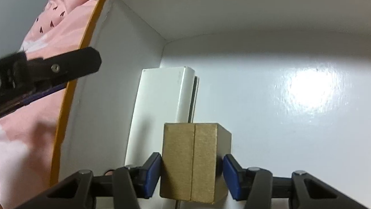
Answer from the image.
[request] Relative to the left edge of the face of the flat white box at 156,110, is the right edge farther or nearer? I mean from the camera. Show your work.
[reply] Normal (right, down, forward): x=-0.44, y=-0.25, z=-0.86
Result: nearer
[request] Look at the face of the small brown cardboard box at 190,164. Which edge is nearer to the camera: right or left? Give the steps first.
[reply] Normal (right, down, forward): x=-0.36, y=-0.29, z=-0.89
Result: right
